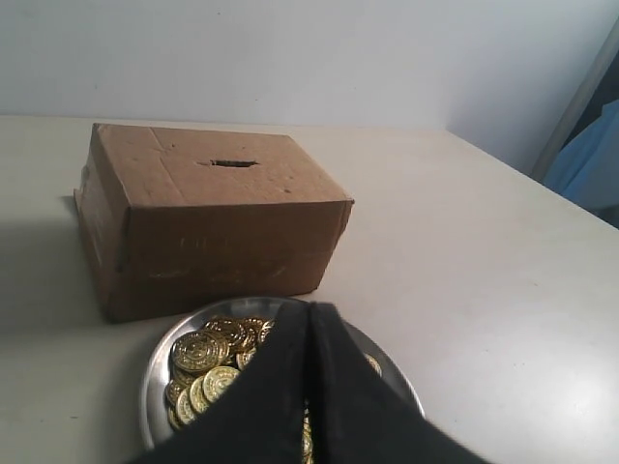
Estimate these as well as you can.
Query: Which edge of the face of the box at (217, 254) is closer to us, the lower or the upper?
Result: upper
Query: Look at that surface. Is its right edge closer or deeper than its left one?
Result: deeper
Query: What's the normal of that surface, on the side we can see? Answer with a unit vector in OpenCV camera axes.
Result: (0.50, 0.57, -0.65)
